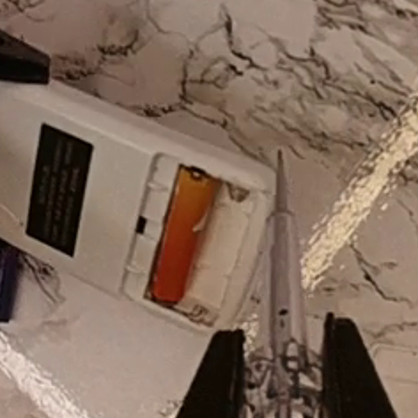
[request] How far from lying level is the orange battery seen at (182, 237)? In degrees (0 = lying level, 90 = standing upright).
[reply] 35 degrees
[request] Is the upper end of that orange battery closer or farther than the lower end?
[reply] Closer
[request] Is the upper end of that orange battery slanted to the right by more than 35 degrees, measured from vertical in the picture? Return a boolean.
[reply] False
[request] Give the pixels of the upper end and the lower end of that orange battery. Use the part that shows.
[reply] (201, 171) and (163, 303)
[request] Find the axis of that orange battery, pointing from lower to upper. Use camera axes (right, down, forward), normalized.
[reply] (0.26, -0.84, -0.47)
